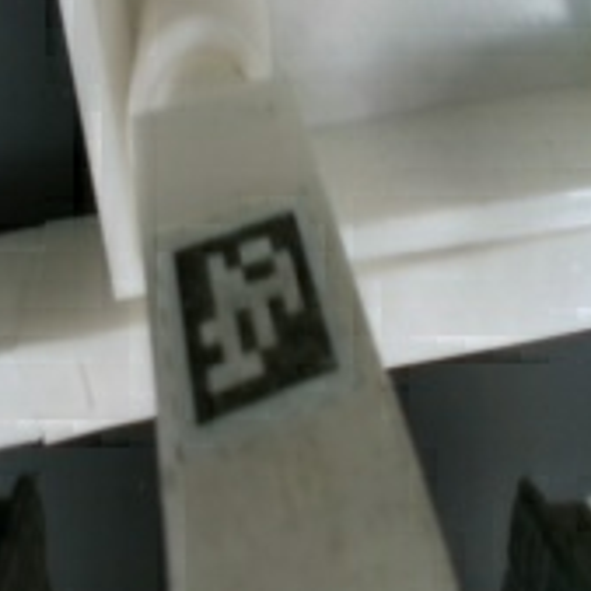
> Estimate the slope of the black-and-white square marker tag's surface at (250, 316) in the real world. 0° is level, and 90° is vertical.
89 degrees.
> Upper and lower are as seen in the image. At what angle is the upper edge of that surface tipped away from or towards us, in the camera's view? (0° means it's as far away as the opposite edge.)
Away by 45 degrees.
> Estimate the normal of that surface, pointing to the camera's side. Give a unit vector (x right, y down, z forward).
[-0.01, -0.72, -0.70]
